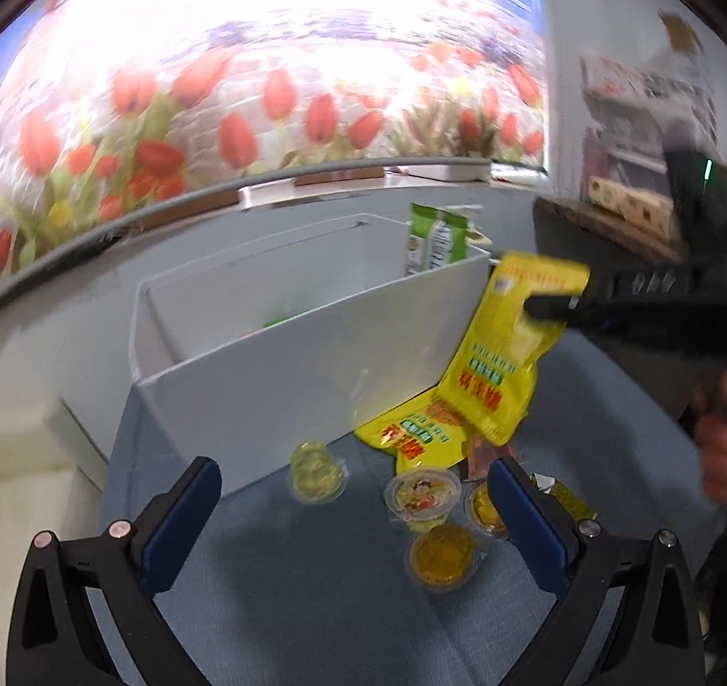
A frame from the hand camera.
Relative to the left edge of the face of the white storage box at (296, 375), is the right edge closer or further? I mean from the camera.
Further
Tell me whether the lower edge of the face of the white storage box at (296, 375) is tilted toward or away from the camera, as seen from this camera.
Away
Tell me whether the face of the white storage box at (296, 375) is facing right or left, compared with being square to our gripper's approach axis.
Right
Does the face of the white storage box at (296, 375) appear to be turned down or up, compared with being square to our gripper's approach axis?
Down
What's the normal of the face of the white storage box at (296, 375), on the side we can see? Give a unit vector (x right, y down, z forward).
x=0.56, y=0.45, z=-0.70
